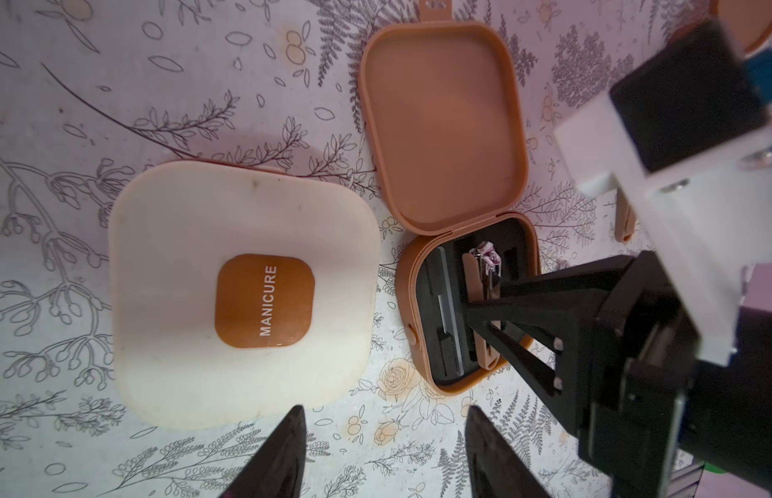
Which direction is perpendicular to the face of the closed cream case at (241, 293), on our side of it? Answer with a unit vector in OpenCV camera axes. x=0.40, y=0.16, z=-0.90
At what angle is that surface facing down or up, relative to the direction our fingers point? 15° up
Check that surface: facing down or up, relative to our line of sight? down
